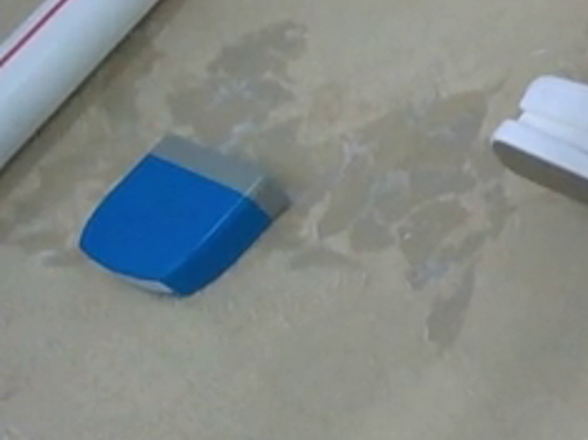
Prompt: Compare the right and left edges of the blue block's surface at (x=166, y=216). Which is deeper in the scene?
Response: left

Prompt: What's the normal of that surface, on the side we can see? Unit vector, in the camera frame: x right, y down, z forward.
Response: x=-0.39, y=-0.38, z=-0.84

